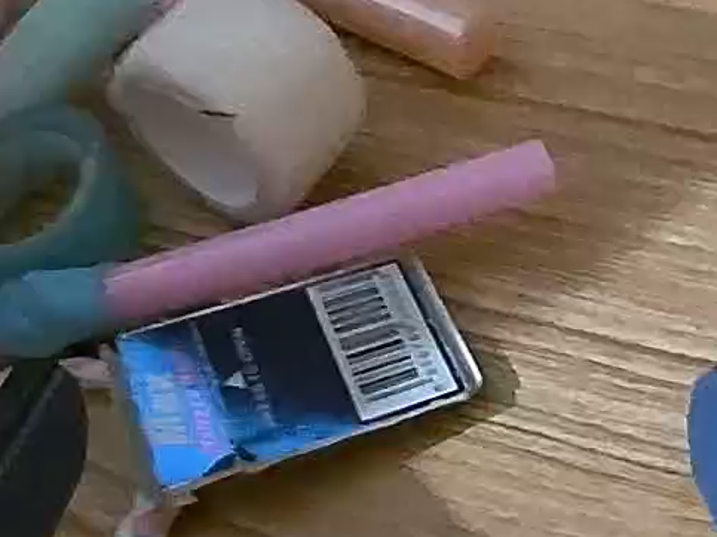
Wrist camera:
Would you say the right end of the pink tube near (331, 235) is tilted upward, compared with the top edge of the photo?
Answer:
Yes.
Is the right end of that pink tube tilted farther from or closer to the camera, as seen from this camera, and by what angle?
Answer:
2 degrees closer to the camera.
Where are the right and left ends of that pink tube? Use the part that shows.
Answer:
(553, 163) and (108, 303)
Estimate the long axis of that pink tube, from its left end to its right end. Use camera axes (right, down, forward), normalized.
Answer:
x=0.95, y=-0.30, z=-0.02
